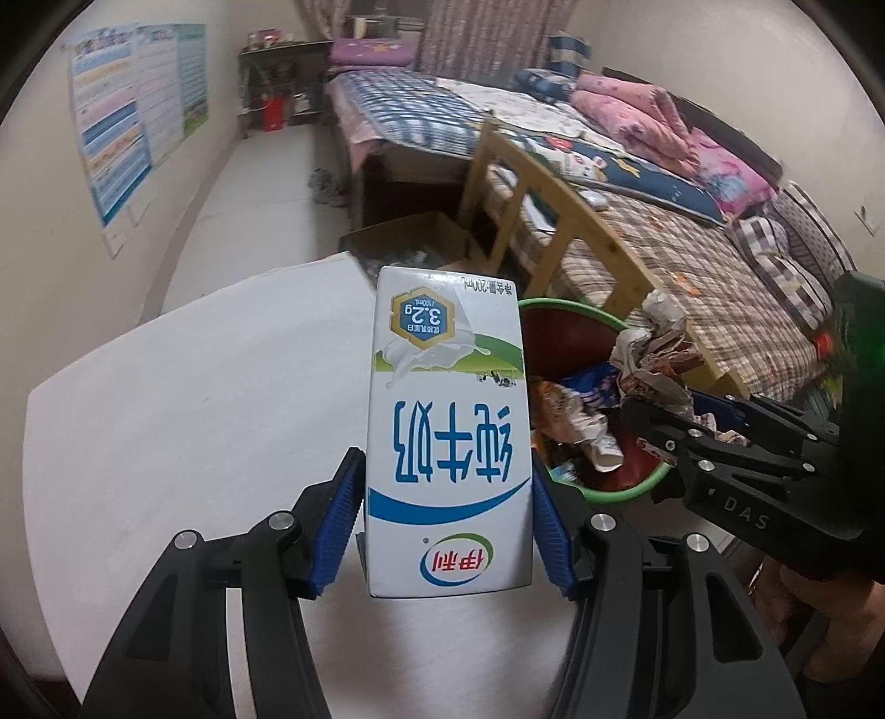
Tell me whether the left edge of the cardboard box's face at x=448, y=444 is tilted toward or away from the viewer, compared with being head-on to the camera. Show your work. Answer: Normal (right, down, forward): [0.20, -0.36, -0.91]
Result: toward
